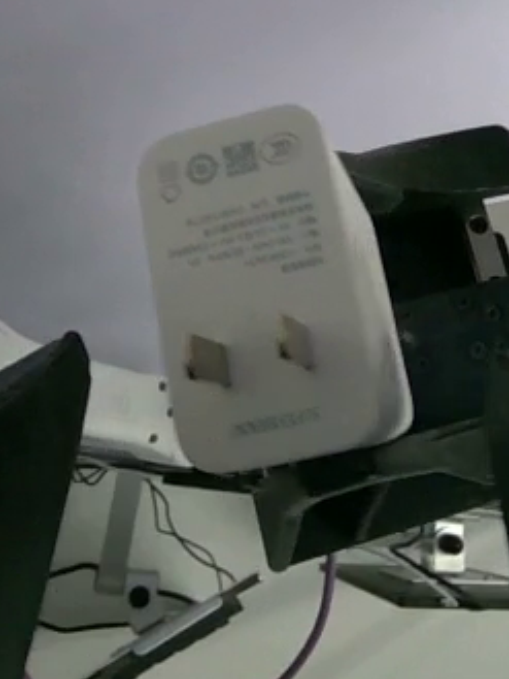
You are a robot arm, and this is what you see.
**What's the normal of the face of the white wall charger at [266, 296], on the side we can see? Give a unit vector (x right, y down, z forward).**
(-0.14, -0.08, -0.99)

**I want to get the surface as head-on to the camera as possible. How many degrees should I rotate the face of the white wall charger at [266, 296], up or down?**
turn it down by 8 degrees

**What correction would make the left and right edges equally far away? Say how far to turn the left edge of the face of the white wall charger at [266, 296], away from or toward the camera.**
turn it toward the camera by 7 degrees

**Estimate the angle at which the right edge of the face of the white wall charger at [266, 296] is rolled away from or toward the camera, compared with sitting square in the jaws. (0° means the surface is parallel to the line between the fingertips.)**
toward by 3 degrees

